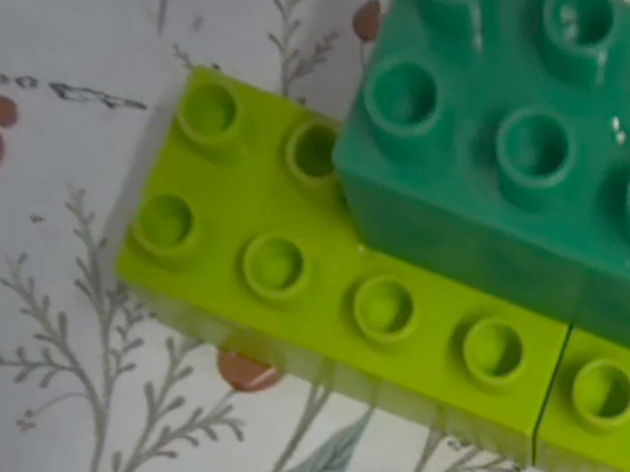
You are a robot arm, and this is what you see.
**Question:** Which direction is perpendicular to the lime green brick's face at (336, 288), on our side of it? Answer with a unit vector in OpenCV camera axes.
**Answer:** [-0.30, -0.37, -0.88]

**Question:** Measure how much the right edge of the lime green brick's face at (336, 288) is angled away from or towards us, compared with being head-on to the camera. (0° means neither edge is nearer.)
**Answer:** towards us by 17°

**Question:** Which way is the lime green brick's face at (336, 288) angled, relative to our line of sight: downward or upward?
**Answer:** upward

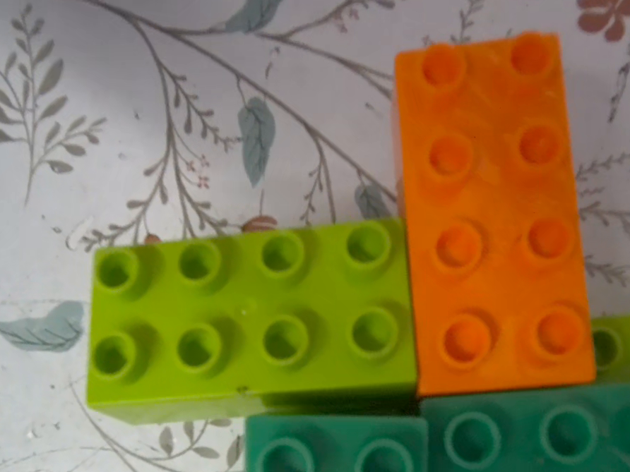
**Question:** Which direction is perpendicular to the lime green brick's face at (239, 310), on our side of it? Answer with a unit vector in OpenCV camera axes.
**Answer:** [-0.18, -0.37, -0.91]

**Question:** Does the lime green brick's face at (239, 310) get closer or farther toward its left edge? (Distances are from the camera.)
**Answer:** farther

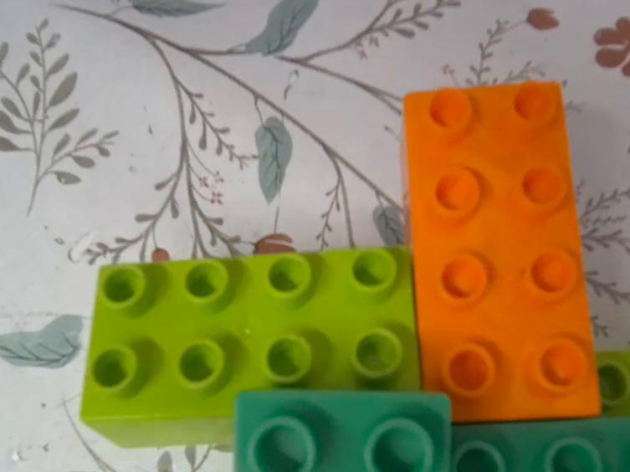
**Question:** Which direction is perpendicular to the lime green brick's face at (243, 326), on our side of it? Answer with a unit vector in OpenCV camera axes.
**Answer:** [-0.11, -0.47, -0.88]

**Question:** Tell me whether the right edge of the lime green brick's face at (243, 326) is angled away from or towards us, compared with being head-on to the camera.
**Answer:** towards us

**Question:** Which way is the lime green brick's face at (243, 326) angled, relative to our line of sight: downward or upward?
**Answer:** upward

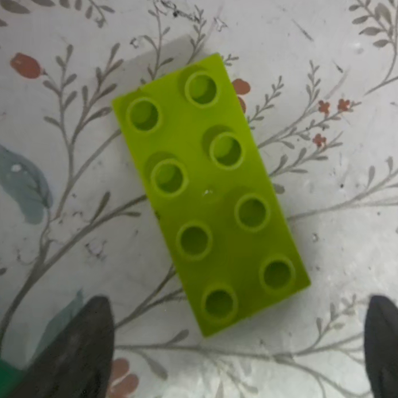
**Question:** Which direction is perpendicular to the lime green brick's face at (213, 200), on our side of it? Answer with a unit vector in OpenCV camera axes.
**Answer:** [-0.05, 0.14, -0.99]

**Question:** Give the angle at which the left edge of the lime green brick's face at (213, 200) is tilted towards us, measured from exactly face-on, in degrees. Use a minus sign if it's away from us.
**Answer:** -1

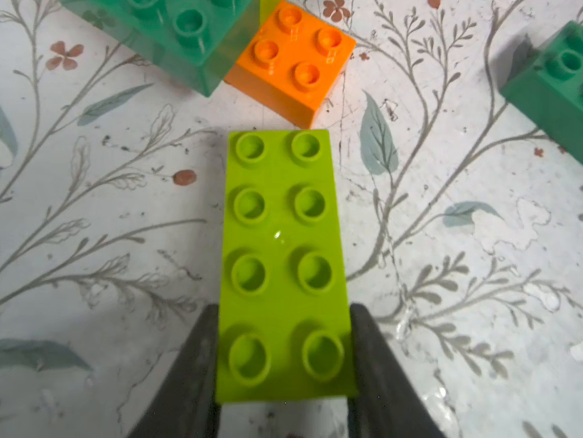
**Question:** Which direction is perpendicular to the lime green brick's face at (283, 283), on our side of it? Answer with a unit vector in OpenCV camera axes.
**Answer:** [0.00, -0.30, -0.96]

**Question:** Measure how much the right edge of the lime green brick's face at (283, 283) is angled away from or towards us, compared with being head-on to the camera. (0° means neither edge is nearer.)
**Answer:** towards us by 1°

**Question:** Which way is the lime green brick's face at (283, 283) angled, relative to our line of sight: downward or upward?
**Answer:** upward

